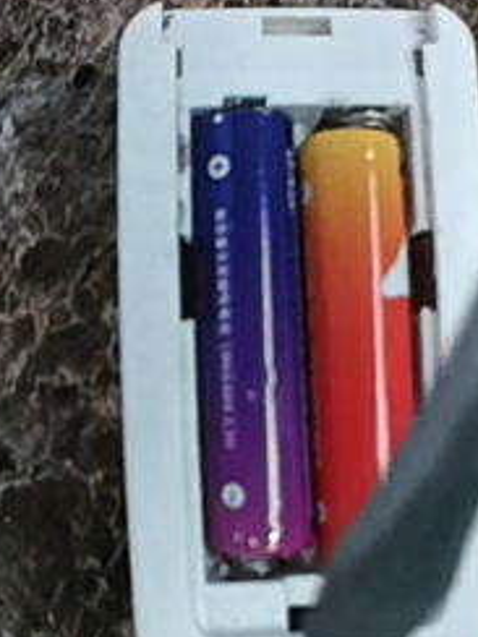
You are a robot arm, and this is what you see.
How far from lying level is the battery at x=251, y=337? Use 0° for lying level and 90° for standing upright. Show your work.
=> Ends: upper x=243, y=105; lower x=261, y=568
Axis, lower to upper (right, down, forward): [-0.04, -1.00, 0.09]
Up: [0.06, -0.09, -0.99]
Result: 0°.
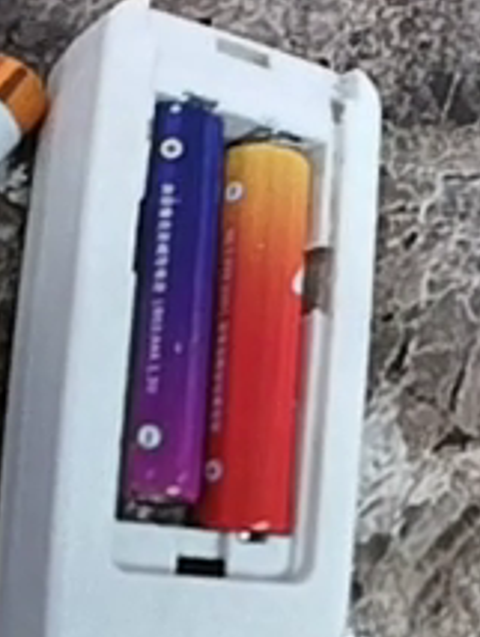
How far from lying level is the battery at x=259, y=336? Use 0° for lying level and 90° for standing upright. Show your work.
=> Ends: upper x=270, y=141; lower x=247, y=532
Axis, lower to upper (right, down, forward): [0.06, -0.96, 0.26]
Up: [0.51, -0.18, -0.84]
Result: 1°.
